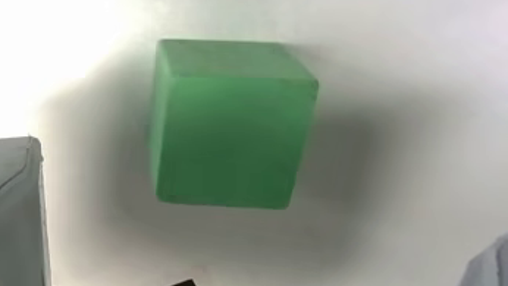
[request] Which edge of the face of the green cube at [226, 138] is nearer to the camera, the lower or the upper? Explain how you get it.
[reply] Normal (right, down, forward): [0.20, 0.39, -0.90]
Result: the upper edge
